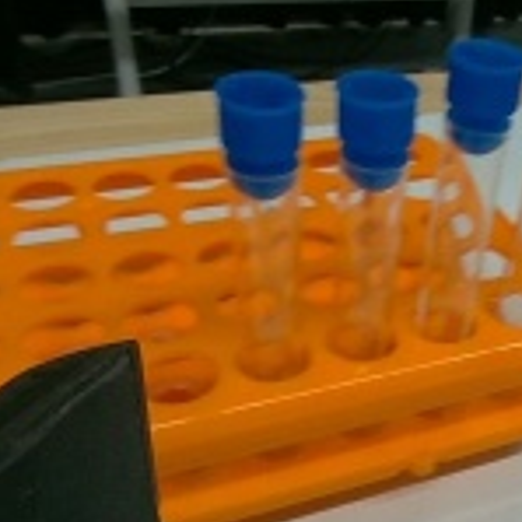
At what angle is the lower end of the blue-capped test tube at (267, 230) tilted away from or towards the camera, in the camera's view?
Away by 41 deg
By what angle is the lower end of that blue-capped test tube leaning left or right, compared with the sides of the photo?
Right by 3 deg
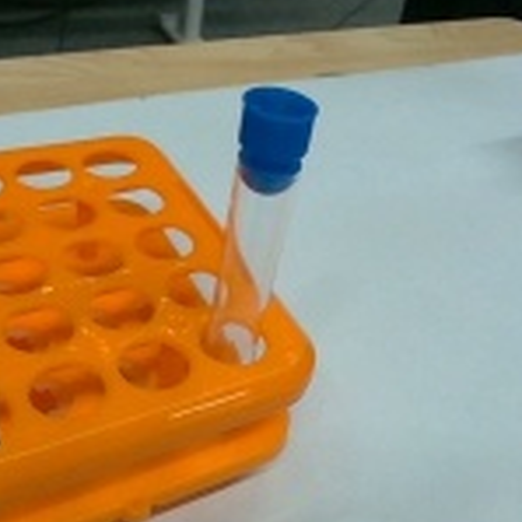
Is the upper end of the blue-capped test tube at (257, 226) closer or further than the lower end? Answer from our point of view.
Closer
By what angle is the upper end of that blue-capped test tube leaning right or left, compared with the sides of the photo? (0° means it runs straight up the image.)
Right by 12 deg
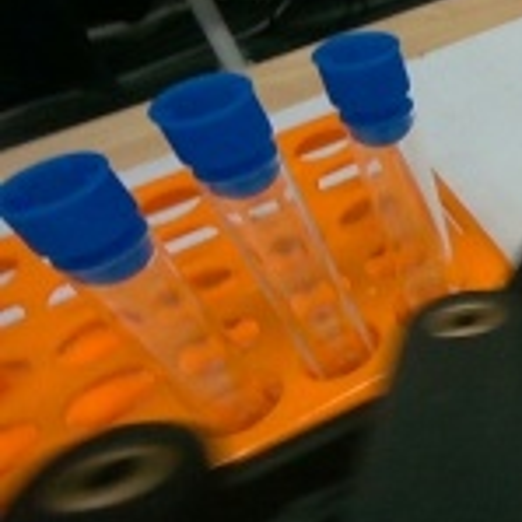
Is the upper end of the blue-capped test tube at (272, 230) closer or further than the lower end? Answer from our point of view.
Closer
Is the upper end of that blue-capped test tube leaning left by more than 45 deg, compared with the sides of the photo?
No
